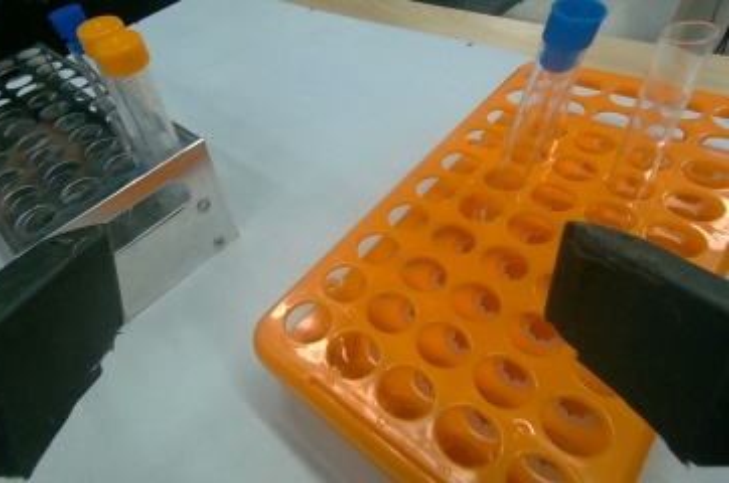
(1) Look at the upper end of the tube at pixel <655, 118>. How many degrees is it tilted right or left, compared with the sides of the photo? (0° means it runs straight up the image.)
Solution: right by 22 degrees
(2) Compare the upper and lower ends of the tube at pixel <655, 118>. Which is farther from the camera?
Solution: the lower end
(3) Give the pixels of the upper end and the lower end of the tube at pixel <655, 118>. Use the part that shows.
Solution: <695, 23> and <623, 199>
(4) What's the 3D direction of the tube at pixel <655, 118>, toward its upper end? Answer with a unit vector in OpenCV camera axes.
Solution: (-0.19, -0.58, -0.79)
